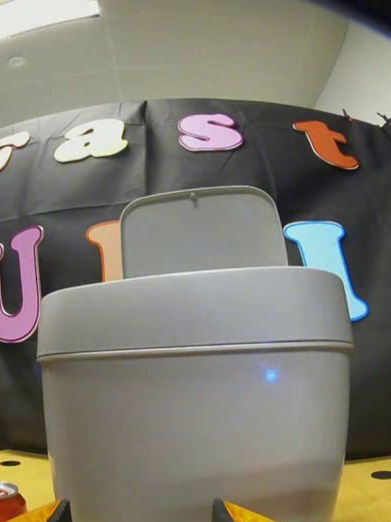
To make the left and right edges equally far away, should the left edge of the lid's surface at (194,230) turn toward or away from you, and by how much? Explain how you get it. Normal (right, down, forward): [-0.17, -0.22, -0.96]
Result: Turn it toward me by 11°.
